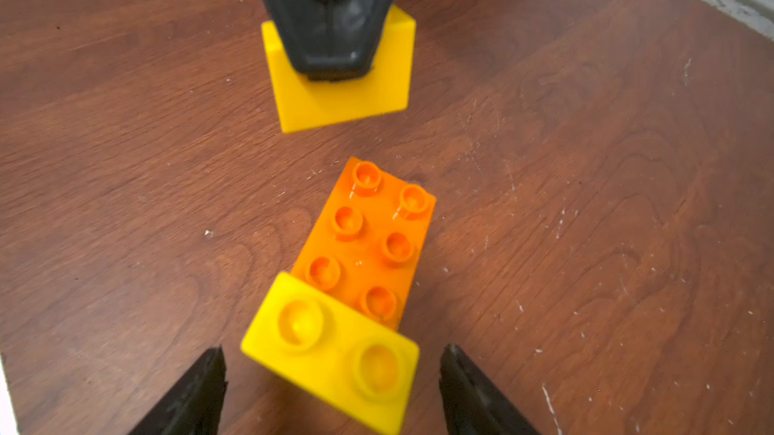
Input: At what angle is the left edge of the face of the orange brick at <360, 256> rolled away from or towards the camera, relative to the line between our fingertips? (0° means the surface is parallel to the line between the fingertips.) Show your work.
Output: Normal (right, down, forward): [0.26, -0.40, -0.88]
Line between the fingertips: [0.99, 0.00, 0.17]
Result: Towards by 6°.
